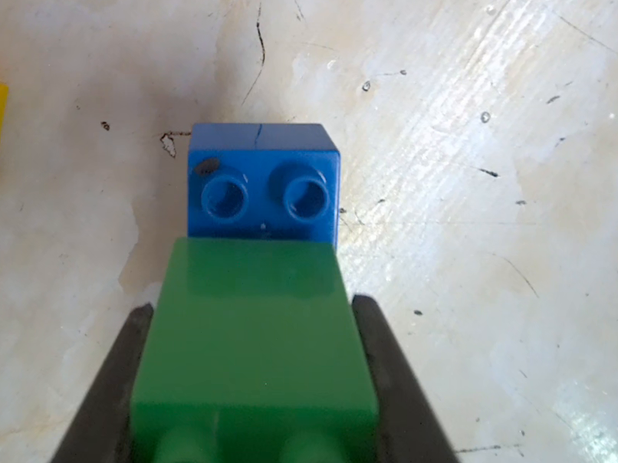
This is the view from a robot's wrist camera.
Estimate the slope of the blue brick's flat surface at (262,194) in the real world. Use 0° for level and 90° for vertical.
4°
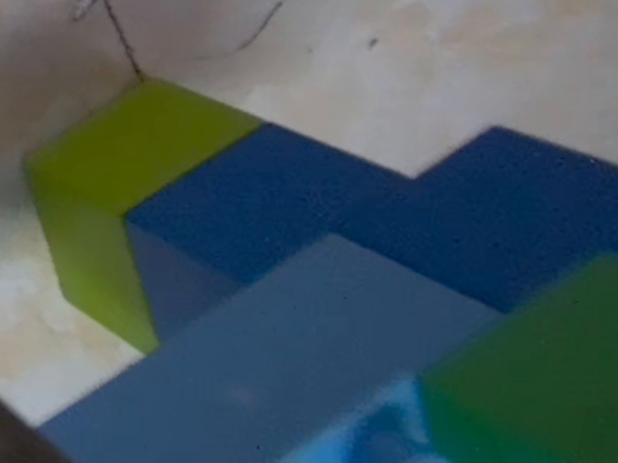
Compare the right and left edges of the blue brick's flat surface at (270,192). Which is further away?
left
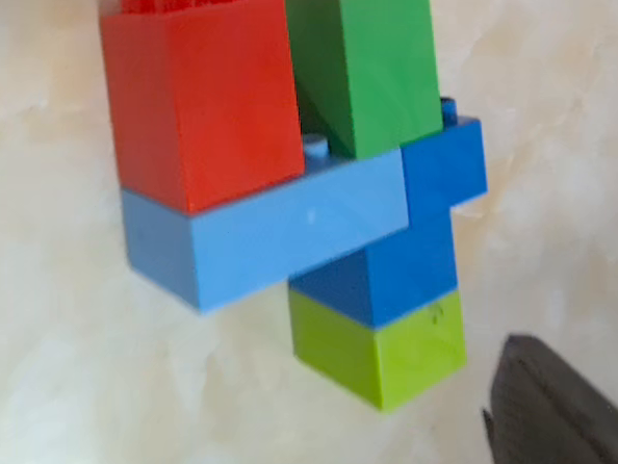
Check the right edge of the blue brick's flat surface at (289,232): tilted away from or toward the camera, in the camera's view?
away
